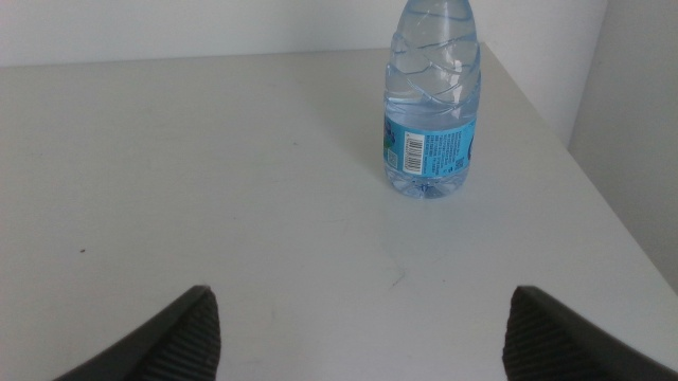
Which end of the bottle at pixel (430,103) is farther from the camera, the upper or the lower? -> The lower end.
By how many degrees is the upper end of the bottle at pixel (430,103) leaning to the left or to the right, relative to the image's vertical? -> To the right by 4 deg.
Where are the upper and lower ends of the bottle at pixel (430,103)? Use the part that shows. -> (438,0) and (424,198)
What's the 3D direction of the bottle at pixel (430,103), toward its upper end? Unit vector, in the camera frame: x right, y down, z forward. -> (-0.01, -0.91, -0.41)
